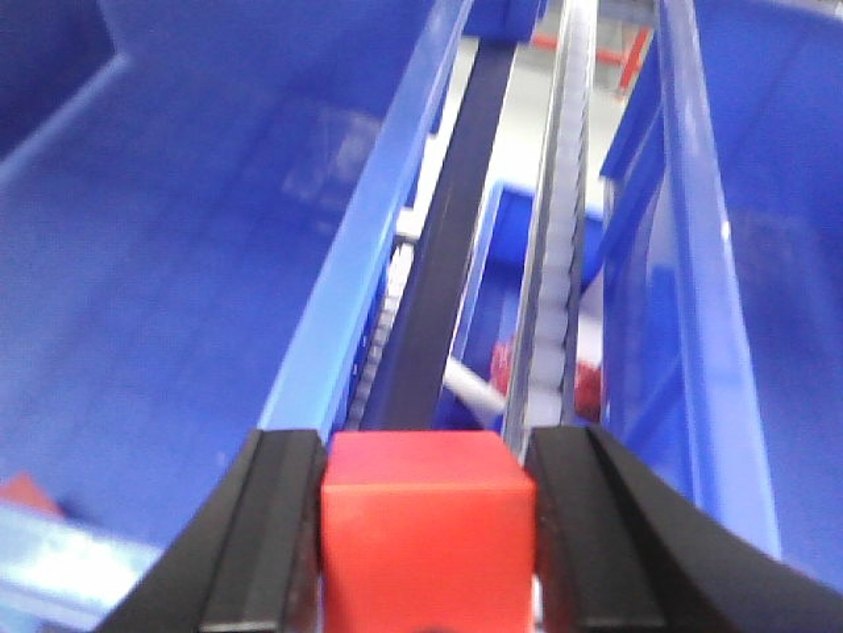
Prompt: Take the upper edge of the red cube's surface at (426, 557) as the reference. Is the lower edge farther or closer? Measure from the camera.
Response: Farther

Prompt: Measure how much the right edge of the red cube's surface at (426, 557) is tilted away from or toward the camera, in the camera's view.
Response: Away from the camera by 4 degrees

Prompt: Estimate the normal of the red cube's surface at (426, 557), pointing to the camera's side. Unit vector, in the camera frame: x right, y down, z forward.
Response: x=0.05, y=0.23, z=-0.97

